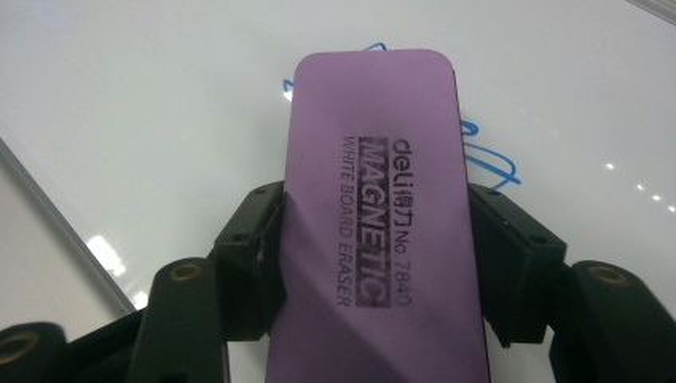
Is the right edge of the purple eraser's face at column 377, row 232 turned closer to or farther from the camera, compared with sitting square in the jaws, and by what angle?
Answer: 5 degrees closer to the camera.
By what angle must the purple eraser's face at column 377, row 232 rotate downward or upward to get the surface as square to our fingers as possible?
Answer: Turn it 34 degrees downward.
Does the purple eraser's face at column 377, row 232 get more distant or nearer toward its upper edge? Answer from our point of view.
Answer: More distant.
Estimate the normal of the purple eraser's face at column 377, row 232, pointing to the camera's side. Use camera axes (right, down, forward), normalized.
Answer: (-0.07, -0.28, -0.96)
